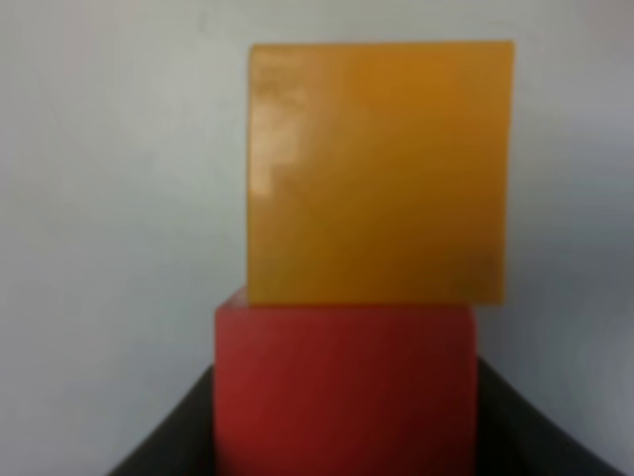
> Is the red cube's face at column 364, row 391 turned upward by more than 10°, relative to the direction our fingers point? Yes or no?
yes
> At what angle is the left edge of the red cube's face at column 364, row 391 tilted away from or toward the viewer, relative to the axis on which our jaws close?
2° away from the viewer
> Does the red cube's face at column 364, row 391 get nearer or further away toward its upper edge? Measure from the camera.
nearer
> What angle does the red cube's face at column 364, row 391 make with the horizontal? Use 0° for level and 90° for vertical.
1°
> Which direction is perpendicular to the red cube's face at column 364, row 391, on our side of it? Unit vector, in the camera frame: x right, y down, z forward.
(0.00, 0.07, -1.00)
